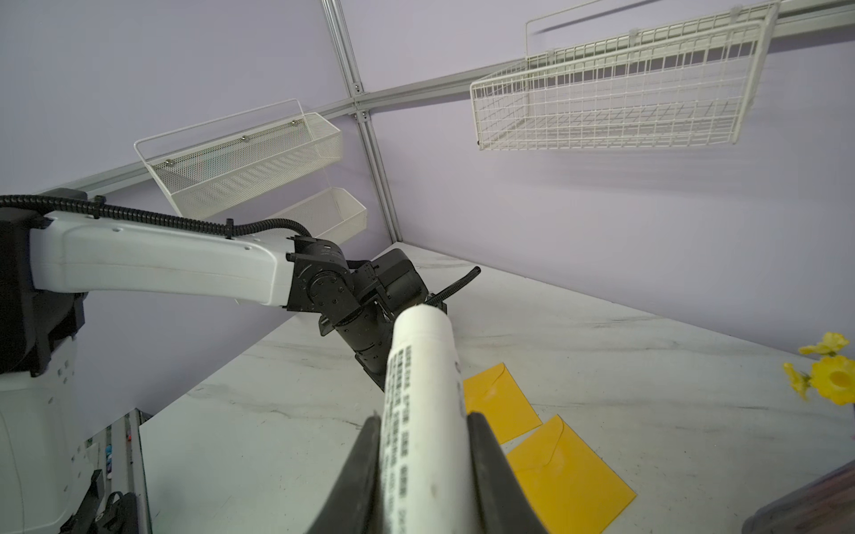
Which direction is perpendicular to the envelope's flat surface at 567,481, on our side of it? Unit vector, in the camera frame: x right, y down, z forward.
[-0.21, -0.83, -0.52]
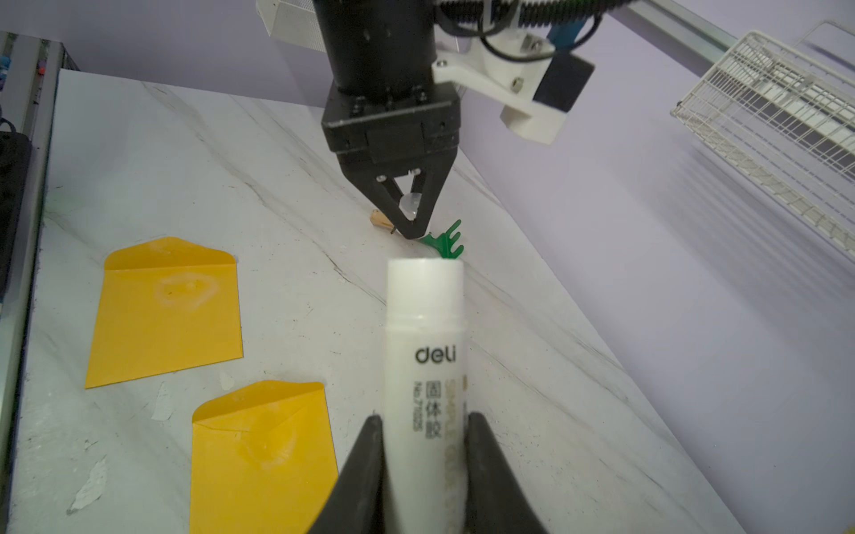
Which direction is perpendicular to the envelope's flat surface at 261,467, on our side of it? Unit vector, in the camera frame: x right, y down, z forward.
[0.42, -0.58, -0.70]
